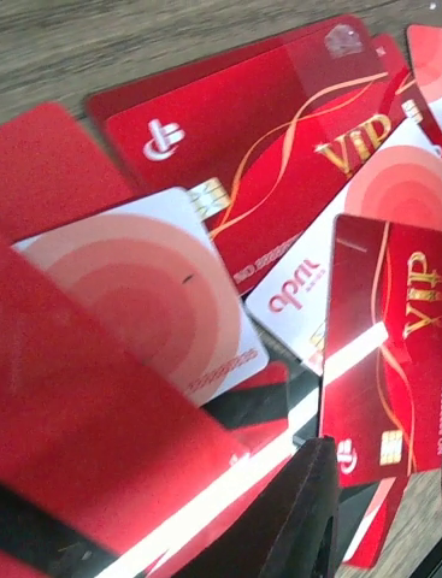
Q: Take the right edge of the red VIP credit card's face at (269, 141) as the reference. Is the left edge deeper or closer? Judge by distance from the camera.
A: closer
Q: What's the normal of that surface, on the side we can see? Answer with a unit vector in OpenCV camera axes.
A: x=0.24, y=0.00, z=-0.97
